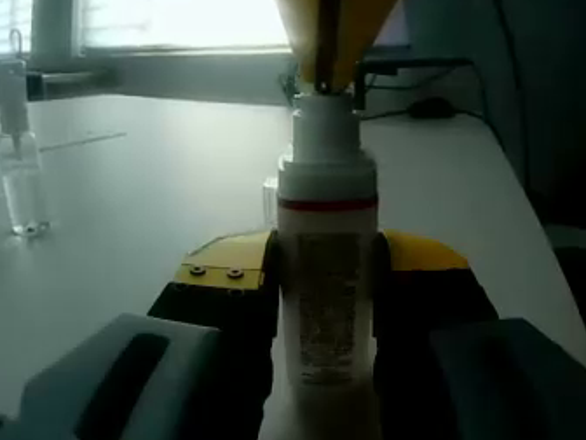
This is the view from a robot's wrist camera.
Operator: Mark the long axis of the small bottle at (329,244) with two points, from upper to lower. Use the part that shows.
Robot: (332,95) and (323,389)
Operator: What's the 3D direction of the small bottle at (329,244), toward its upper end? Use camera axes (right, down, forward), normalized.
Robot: [0.01, -0.94, -0.33]
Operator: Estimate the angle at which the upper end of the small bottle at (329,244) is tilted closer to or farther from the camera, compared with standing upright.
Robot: 6° farther
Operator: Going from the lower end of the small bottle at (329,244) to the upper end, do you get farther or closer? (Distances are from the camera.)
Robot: closer
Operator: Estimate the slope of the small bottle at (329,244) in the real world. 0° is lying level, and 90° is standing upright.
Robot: 84°
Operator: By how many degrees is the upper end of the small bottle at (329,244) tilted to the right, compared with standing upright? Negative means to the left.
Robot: 1
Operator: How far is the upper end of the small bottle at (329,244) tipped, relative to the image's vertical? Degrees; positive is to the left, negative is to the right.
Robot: -2
